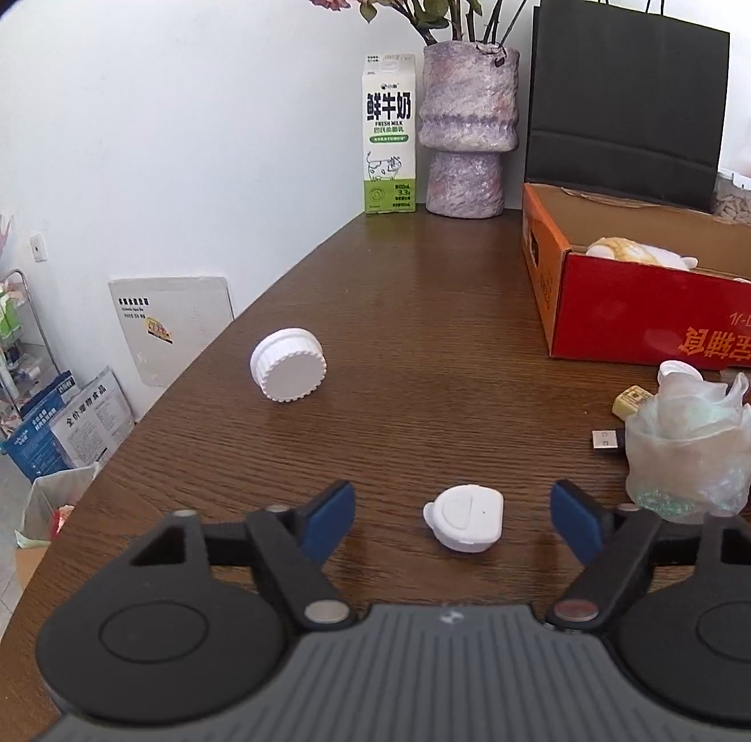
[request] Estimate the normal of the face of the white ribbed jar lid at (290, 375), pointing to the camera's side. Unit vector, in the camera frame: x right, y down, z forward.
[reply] (0.46, 0.60, -0.65)
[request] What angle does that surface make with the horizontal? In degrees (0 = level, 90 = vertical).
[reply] 81 deg.
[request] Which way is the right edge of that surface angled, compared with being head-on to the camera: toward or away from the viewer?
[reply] Away from the viewer.
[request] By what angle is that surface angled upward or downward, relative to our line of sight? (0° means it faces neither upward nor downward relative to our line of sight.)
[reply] 40 deg downward.
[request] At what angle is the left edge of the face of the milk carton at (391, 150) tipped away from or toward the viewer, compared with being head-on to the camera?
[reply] 2 deg away from the viewer.
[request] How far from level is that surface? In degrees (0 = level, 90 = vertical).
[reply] 88 deg.
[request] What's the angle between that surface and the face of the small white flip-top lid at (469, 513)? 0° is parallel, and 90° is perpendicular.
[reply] 87 deg.
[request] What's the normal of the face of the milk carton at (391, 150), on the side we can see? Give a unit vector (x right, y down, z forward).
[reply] (-0.05, 0.55, -0.83)
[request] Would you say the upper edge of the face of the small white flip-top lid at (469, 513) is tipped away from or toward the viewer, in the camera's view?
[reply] Away from the viewer.
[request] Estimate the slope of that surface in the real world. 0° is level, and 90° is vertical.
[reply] 2 deg.
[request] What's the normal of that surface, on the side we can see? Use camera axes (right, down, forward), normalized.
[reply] (-0.06, -0.81, -0.58)
